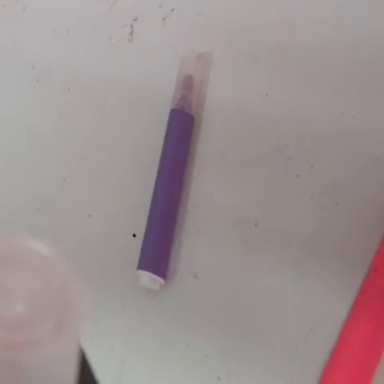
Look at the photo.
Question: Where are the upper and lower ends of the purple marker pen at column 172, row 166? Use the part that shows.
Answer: column 195, row 50 and column 148, row 288

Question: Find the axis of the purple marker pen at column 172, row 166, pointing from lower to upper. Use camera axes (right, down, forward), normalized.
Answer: (0.20, -0.91, 0.35)

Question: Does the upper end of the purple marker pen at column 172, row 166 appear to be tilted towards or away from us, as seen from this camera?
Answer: Away.

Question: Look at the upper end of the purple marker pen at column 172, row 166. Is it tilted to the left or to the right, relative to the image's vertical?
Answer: Right.

